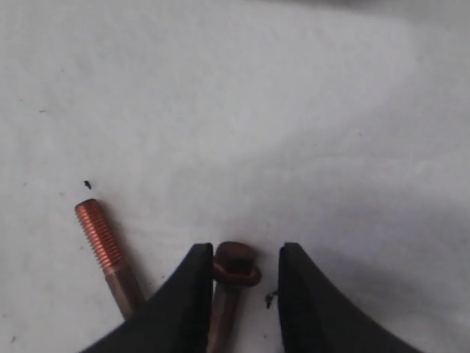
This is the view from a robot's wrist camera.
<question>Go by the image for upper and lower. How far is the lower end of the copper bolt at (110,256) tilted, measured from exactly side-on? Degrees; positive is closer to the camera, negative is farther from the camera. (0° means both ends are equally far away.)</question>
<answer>2</answer>
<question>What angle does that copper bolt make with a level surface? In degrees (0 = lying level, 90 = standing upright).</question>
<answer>5 deg.</answer>
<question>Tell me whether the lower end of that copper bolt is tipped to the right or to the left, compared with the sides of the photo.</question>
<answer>To the right.</answer>
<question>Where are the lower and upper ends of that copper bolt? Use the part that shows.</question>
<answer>(135,313) and (84,201)</answer>
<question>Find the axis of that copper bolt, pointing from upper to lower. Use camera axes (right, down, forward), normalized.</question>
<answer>[0.46, 0.89, -0.07]</answer>
